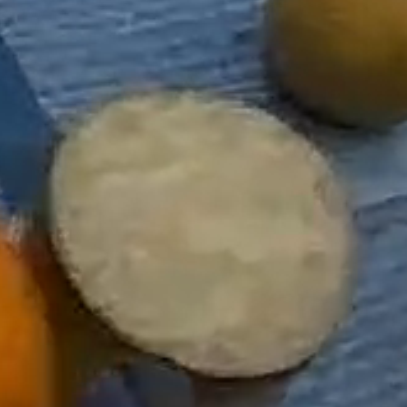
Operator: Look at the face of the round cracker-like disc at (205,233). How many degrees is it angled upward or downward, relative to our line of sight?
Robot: 33° up
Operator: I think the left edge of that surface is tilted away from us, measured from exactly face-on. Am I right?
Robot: no
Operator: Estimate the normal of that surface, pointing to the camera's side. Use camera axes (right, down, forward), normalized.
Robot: x=0.33, y=-0.53, z=-0.79
